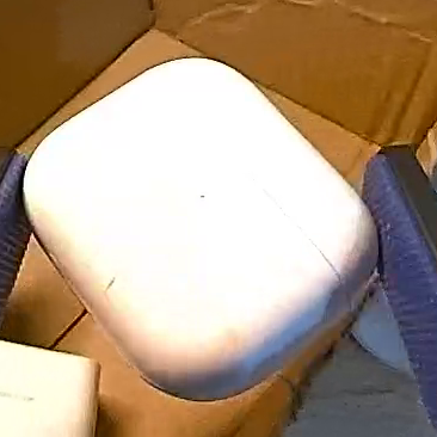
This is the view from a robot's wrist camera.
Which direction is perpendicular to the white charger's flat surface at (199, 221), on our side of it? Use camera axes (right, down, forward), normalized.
x=0.03, y=-0.39, z=-0.92
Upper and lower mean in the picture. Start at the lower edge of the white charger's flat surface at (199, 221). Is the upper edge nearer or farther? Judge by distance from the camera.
Farther.
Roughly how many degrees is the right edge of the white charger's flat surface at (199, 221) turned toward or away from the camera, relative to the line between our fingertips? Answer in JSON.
{"direction": "none", "degrees": 0}
